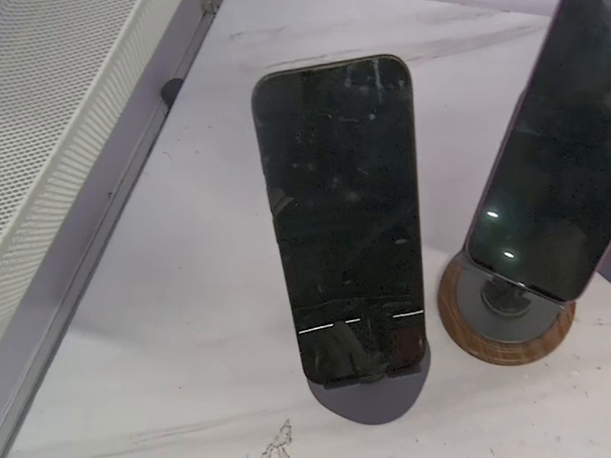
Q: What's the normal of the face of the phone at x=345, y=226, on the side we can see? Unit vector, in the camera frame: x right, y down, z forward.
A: (0.02, 0.28, -0.96)
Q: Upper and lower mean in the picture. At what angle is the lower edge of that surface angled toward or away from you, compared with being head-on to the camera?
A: 16 degrees away from me
